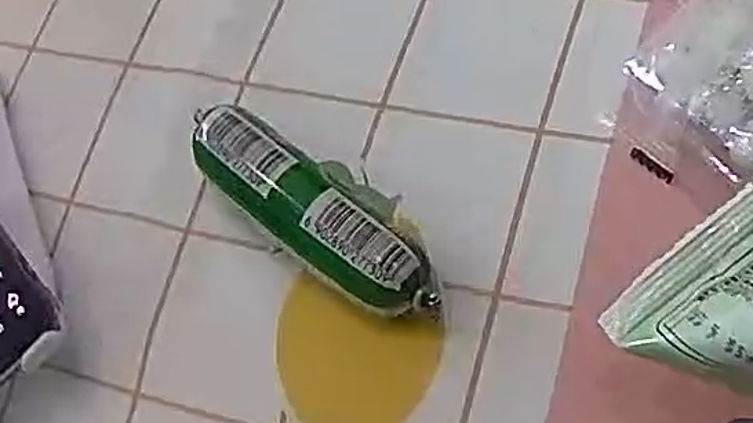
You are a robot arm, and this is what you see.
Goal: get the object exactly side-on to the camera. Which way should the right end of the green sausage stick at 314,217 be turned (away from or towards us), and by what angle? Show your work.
Ends: right 435,315; left 198,114
Axis, left to right (right, down, forward): (0.71, 0.53, -0.46)
Result: turn it away from us by 31°
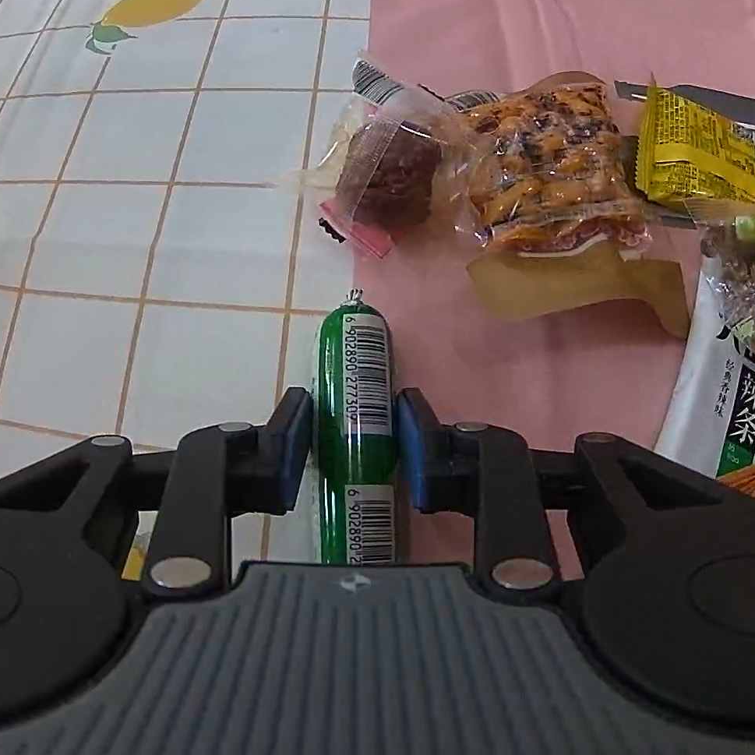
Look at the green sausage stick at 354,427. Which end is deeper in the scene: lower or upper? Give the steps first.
Ends: upper 350,288; lower 359,565
Axis, lower to upper (right, down, forward): (-0.04, -0.96, 0.27)
Result: upper
